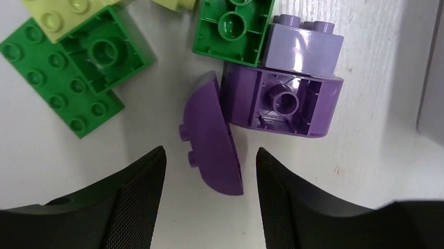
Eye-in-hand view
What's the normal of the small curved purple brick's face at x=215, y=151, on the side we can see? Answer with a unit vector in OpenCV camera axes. [-0.02, 0.39, -0.92]
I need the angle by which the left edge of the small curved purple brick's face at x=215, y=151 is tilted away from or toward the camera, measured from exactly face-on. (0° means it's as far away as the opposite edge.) 3° away
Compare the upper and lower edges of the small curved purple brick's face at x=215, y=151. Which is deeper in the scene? lower
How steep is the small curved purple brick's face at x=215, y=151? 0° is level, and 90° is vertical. 3°
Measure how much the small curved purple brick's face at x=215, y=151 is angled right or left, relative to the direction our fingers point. 1° left
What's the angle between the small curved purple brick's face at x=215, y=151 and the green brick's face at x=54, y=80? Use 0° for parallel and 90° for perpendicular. 2°
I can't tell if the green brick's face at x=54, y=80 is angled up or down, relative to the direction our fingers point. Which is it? up
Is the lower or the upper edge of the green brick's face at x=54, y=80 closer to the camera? upper
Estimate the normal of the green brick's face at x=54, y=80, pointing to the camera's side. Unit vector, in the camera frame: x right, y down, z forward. [-0.01, 0.36, -0.93]
